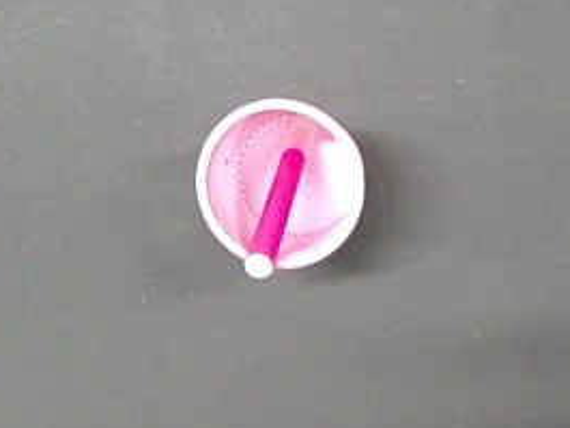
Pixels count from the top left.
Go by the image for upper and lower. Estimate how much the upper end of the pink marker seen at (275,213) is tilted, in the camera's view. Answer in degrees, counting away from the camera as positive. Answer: 45
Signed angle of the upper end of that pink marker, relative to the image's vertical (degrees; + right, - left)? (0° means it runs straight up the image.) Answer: 18
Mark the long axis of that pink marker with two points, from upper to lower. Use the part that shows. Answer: (296,148) and (255,277)
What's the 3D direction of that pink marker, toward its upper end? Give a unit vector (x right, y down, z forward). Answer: (0.22, -0.67, 0.71)
